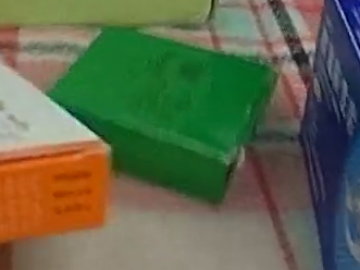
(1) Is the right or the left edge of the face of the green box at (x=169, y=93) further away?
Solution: The right edge.
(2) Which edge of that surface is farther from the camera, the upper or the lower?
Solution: The upper edge.
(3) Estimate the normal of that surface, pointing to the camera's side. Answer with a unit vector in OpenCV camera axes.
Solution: x=0.13, y=-0.82, z=-0.56
